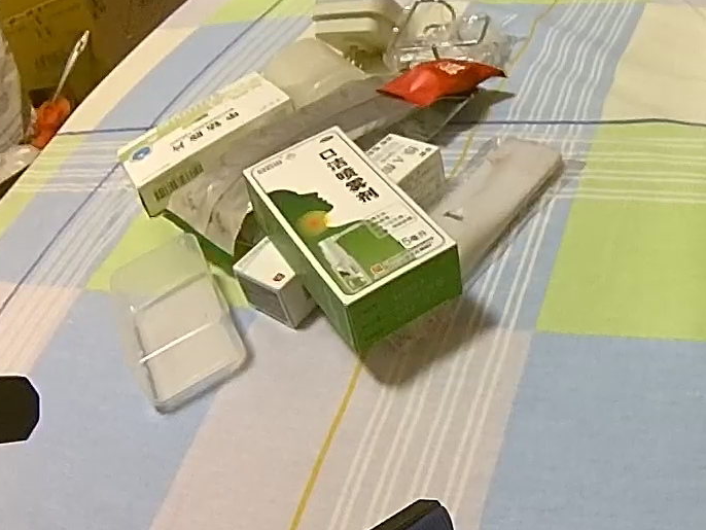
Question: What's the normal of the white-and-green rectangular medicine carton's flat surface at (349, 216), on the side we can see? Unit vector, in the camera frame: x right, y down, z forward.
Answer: (-0.19, -0.69, -0.70)

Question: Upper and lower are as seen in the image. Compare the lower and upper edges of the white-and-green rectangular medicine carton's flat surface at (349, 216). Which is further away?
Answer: The upper edge

